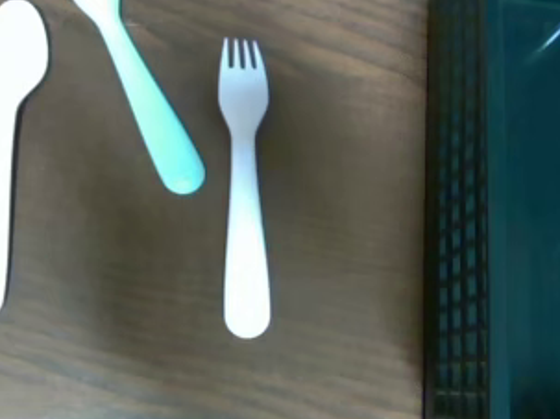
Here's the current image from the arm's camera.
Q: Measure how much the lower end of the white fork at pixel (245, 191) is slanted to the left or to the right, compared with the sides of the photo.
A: 0 deg
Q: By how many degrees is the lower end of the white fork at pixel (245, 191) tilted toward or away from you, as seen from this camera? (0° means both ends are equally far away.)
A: Toward by 18 deg
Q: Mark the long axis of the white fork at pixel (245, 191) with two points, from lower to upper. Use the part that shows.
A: (246, 338) and (243, 39)
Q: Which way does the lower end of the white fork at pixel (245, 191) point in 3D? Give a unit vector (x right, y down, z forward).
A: x=0.02, y=0.97, z=-0.26
